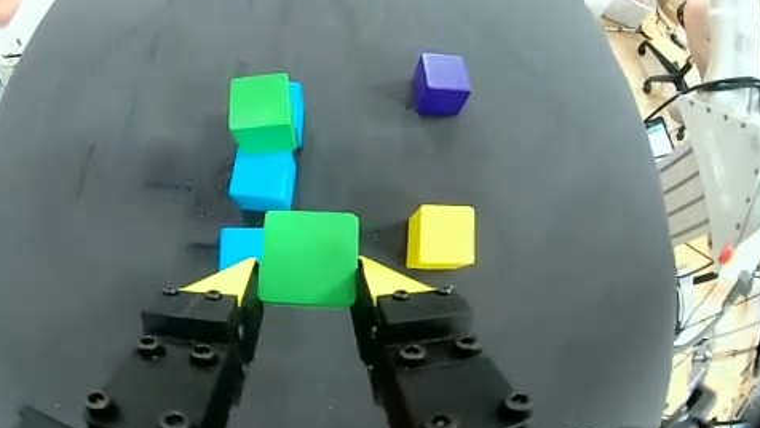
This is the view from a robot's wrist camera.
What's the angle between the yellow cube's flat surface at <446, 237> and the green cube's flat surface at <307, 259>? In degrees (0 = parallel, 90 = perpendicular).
5 deg
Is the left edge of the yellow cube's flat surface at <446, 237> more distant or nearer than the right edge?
nearer
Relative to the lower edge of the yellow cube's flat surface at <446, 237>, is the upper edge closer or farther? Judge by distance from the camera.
farther
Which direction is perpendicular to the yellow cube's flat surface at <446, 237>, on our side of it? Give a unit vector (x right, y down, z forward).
[0.11, -0.23, -0.97]
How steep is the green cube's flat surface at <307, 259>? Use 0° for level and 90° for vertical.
4 deg
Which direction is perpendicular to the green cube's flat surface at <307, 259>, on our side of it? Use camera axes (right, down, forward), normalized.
[0.20, -0.25, -0.95]
